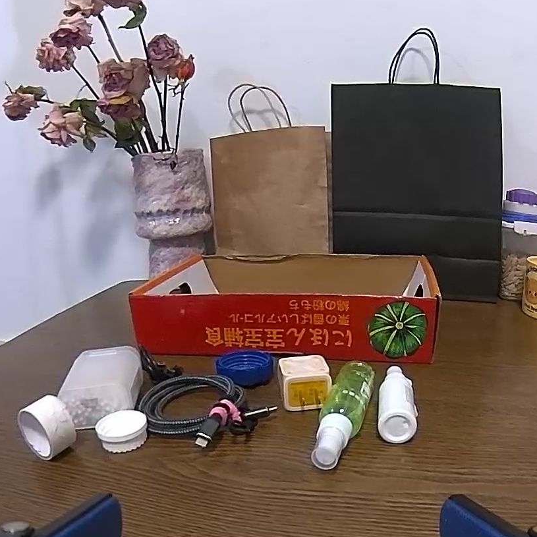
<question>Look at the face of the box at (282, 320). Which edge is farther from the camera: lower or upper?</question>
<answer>Lower.</answer>
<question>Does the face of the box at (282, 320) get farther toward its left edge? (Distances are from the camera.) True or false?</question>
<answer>True.</answer>
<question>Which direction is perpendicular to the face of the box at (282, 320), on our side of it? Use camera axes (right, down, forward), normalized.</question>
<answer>(-0.22, 0.25, -0.94)</answer>
